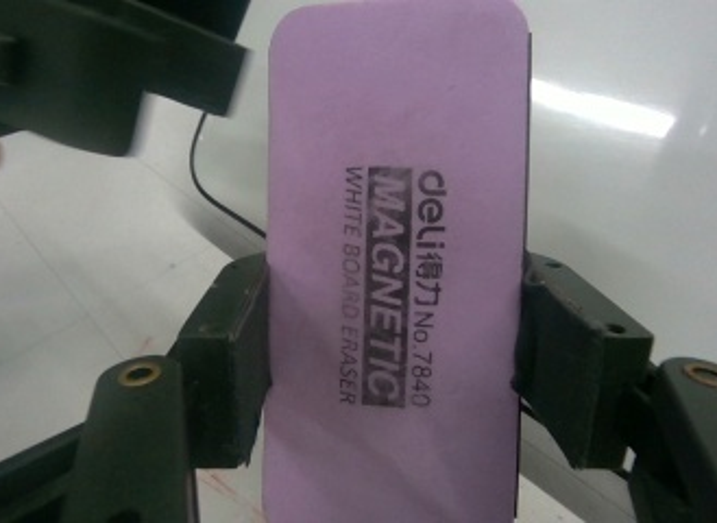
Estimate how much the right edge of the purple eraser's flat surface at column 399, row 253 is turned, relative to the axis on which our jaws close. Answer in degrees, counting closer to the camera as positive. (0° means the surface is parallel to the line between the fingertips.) 8
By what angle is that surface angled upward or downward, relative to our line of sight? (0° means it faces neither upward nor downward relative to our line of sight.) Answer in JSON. {"direction": "down", "degrees": 6}
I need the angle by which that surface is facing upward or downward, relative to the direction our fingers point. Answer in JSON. {"direction": "up", "degrees": 11}
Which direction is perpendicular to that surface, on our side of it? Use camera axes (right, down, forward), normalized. (-0.10, 0.11, -0.99)
